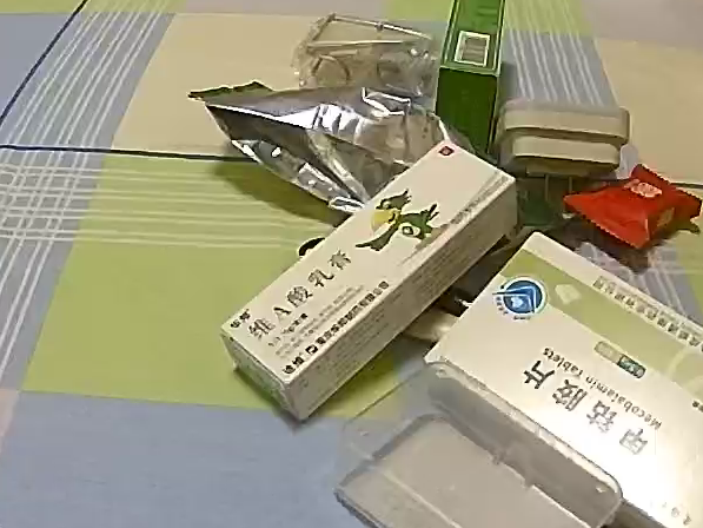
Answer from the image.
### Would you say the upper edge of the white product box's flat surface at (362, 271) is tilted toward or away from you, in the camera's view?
away

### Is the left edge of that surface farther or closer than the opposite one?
farther

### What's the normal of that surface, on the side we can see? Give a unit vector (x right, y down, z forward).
x=-0.15, y=-0.63, z=-0.76

